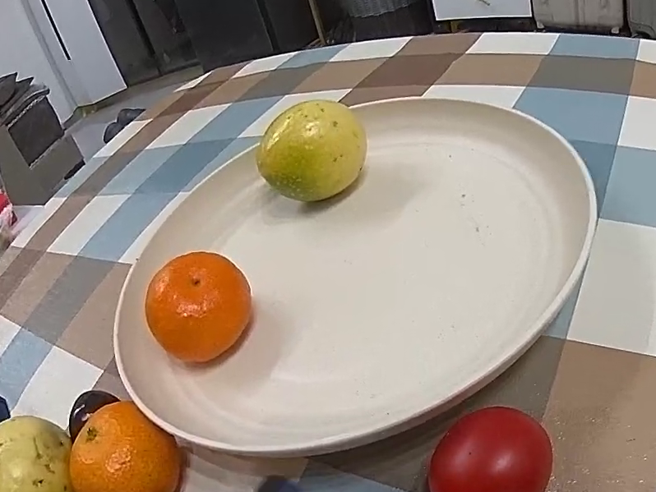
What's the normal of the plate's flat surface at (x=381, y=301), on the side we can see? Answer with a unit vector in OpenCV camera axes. x=-0.35, y=-0.73, z=-0.58
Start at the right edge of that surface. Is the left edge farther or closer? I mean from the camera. farther
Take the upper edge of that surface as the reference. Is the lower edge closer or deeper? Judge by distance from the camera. closer
